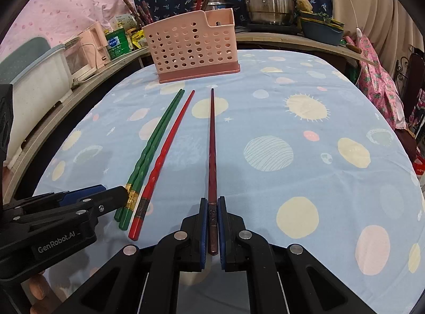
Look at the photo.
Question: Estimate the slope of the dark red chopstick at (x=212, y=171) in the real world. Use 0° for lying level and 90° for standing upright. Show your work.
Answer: Ends: upper (x=212, y=88); lower (x=212, y=255)
Axis, lower to upper (right, down, forward): x=0.00, y=-0.73, z=0.69
Up: x=-0.16, y=-0.65, z=-0.74
Result: 2°.

